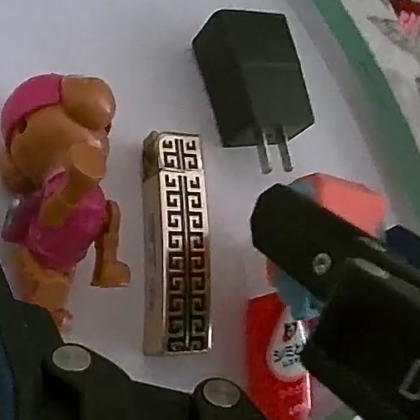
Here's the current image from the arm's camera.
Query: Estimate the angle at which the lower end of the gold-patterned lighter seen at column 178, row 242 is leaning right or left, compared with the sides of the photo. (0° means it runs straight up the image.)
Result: 1° right
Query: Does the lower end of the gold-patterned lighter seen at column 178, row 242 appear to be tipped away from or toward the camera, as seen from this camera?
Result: toward the camera
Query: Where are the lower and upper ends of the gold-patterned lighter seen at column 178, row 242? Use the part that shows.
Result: column 175, row 356 and column 172, row 129
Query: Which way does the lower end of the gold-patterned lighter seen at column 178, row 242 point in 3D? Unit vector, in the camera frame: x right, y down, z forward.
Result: x=0.08, y=0.97, z=-0.24
